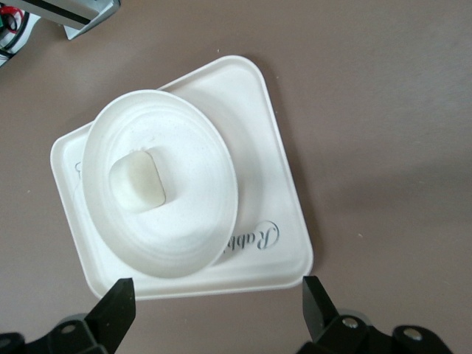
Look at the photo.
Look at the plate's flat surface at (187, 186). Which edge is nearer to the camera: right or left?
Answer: The right edge.
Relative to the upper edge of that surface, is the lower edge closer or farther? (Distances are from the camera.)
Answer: Farther.
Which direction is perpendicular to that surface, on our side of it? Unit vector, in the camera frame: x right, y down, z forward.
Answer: x=-0.38, y=0.19, z=-0.91
